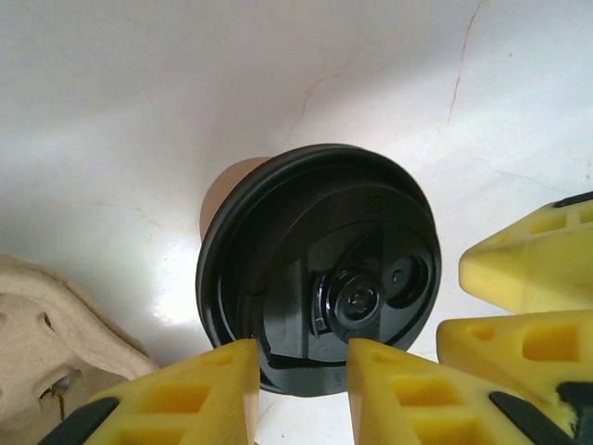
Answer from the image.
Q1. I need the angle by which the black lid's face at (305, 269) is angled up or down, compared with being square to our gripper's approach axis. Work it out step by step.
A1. Normal (right, down, forward): (0.42, 0.25, -0.87)
Fingers: (0.01, -0.43, 0.90)
Result: up by 9 degrees

